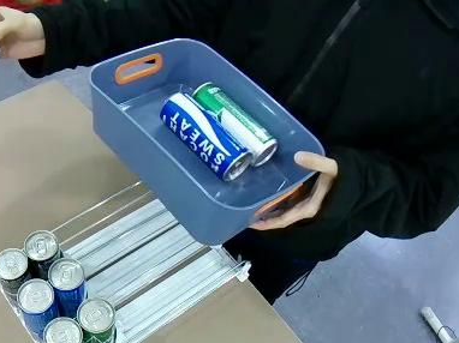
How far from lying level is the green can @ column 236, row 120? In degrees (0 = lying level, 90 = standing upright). 2°
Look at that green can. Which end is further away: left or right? left
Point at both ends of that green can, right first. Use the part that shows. column 272, row 155 and column 199, row 86
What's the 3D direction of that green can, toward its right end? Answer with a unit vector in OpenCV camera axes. [0.65, 0.68, -0.34]
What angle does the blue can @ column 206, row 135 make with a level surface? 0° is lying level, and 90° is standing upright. 5°
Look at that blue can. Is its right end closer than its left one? yep
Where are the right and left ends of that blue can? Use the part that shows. column 242, row 172 and column 168, row 100
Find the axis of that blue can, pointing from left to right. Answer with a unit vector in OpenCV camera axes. [0.67, 0.69, -0.28]
